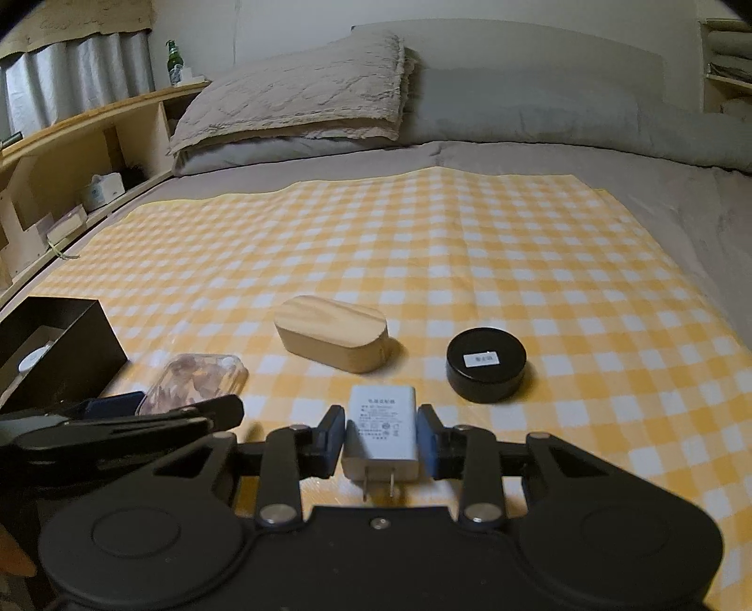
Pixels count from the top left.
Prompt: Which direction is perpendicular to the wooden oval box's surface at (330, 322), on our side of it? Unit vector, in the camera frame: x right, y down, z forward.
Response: x=-0.15, y=-0.78, z=-0.61

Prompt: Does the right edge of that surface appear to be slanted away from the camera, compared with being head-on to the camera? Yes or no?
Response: No

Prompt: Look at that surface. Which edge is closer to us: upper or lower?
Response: Lower

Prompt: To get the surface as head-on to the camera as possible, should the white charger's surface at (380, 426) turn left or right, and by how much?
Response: Turn it 1 deg right

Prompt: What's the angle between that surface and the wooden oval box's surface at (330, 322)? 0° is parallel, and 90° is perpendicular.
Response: 8 deg

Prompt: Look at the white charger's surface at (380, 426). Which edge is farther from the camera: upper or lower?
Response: Upper

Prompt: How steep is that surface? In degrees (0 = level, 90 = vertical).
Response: 6 deg

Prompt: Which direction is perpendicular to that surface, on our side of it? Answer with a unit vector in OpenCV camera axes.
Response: x=-0.02, y=-0.81, z=-0.58

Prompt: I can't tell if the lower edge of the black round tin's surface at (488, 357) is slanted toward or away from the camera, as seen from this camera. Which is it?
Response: Toward

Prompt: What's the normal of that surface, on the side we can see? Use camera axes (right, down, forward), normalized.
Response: x=-0.16, y=-0.80, z=-0.58

